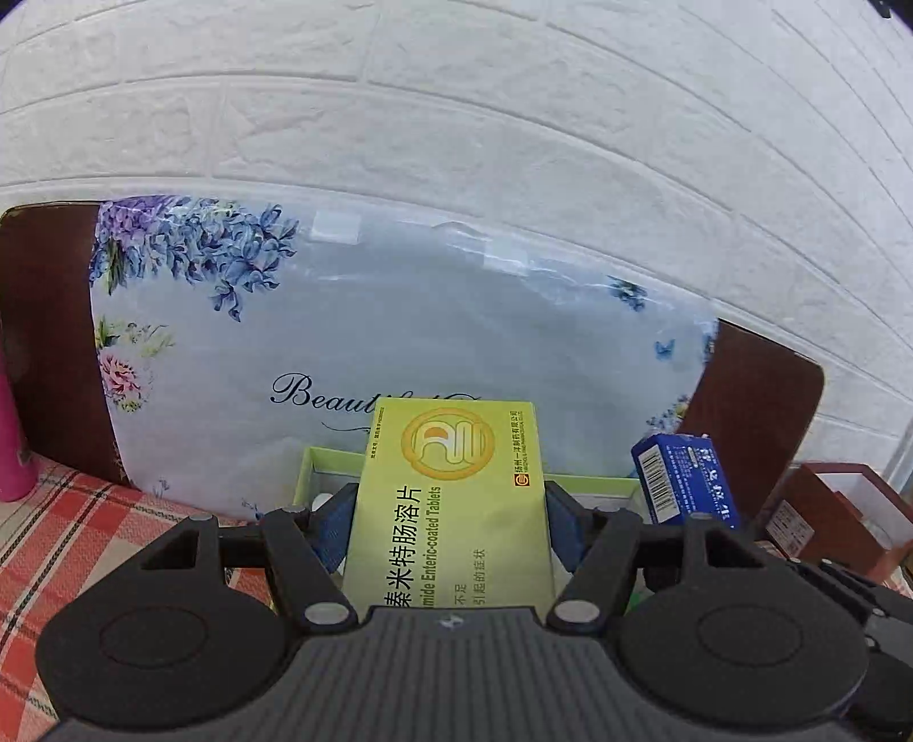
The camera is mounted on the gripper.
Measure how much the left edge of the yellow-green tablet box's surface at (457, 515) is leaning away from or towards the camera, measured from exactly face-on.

towards the camera by 3°

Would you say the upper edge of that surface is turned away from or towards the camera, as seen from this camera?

away from the camera

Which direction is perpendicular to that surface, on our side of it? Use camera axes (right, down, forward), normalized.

[0.05, -0.69, -0.72]

